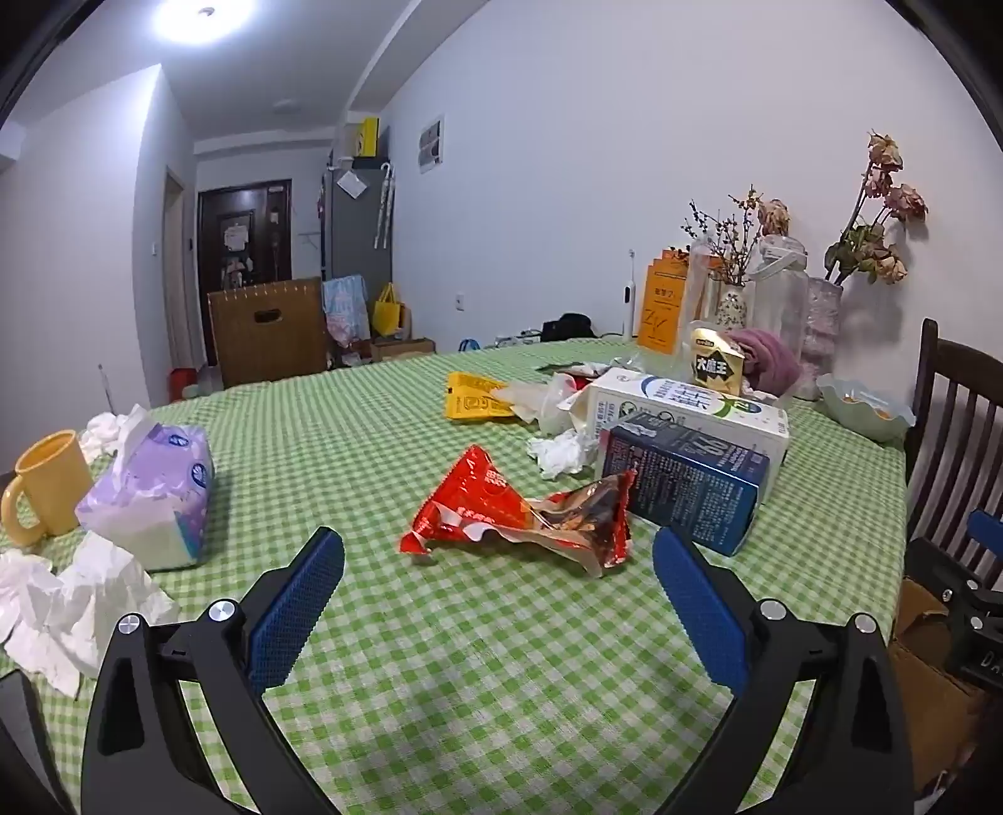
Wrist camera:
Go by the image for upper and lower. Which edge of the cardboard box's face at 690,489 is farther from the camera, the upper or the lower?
lower
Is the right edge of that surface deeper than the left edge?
no
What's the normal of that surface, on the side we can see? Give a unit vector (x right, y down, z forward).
(-0.70, 0.21, -0.69)
